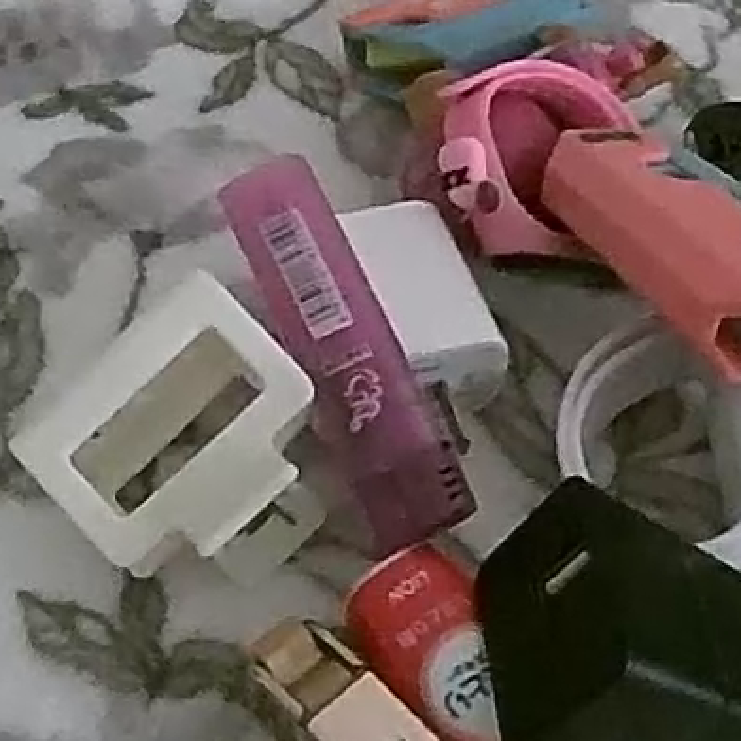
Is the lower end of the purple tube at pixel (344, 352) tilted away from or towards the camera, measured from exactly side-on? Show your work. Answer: Ends: lower (434, 537); upper (251, 169)
Axis, upper to lower (right, down, forward): [0.43, 0.88, -0.20]
Result: Towards the camera
